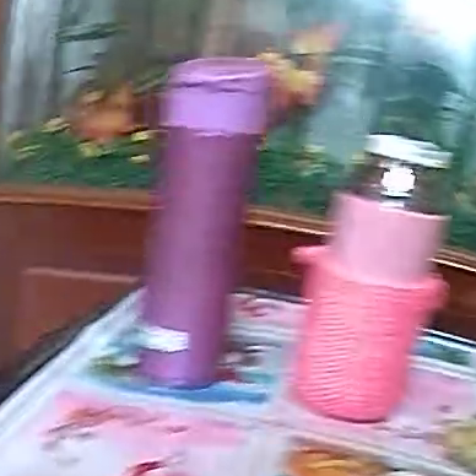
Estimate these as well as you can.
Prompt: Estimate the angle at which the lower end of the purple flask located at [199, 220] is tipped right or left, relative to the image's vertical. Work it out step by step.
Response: Ends: lower [181, 389]; upper [223, 56]
Result: Left by 7°.

